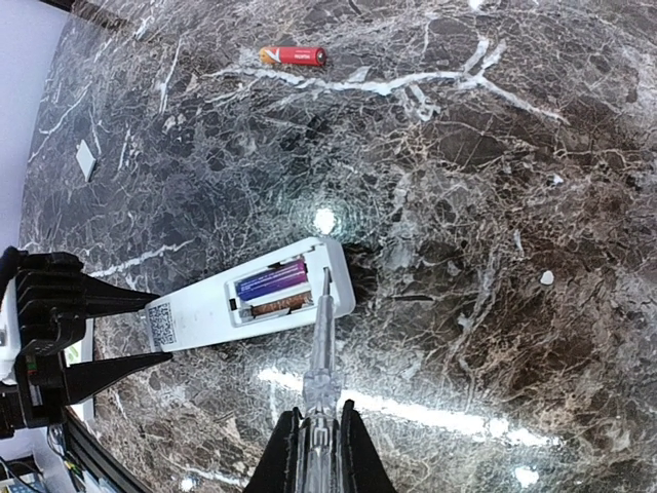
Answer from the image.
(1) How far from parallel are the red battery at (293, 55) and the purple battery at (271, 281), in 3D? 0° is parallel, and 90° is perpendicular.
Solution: 38°.
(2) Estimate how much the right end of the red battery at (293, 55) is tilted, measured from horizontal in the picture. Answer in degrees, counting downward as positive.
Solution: 3
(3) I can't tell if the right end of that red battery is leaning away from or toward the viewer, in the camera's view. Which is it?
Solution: Toward.
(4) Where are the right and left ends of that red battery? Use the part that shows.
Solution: (326, 57) and (260, 54)
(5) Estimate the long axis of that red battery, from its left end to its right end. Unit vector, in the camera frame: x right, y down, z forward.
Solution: [0.84, 0.34, -0.43]
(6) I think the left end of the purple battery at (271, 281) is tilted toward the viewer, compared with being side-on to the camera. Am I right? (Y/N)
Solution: N
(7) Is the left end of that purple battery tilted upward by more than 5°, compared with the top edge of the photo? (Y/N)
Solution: N
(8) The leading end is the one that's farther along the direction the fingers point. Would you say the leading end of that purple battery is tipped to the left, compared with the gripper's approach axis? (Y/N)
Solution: Y
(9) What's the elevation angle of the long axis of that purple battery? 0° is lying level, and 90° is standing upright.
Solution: 0°.
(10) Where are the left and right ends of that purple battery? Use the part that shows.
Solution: (236, 293) and (306, 269)
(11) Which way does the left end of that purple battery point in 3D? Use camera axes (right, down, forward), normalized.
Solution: [-0.85, 0.31, 0.43]
